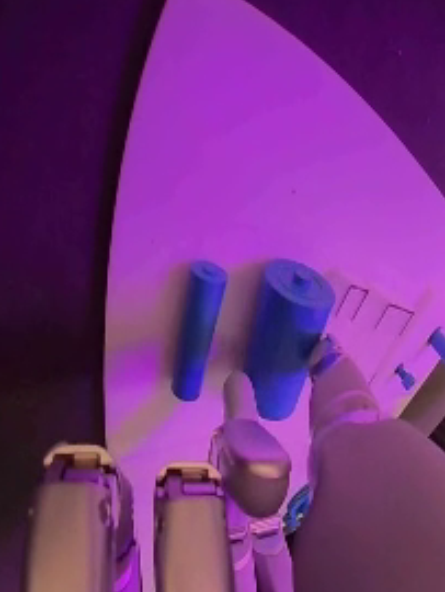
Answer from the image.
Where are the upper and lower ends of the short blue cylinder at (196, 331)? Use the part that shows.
(212, 263) and (183, 400)
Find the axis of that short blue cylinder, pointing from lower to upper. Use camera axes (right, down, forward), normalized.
x=0.27, y=-0.86, z=-0.42
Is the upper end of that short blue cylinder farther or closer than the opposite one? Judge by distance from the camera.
closer
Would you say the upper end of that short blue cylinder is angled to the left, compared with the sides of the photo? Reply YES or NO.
NO
